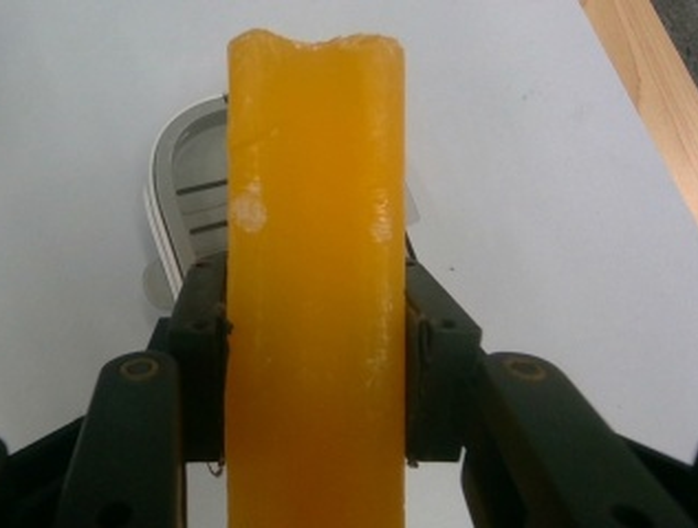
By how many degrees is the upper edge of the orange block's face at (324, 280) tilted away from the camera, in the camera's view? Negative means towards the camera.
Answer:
0
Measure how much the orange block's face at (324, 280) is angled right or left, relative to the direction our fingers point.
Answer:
Left by 4 degrees
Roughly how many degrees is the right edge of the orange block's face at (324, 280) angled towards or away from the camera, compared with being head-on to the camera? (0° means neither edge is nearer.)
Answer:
Away by 4 degrees
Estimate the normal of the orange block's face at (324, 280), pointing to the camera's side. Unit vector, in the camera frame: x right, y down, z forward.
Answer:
[0.12, -0.03, -0.99]
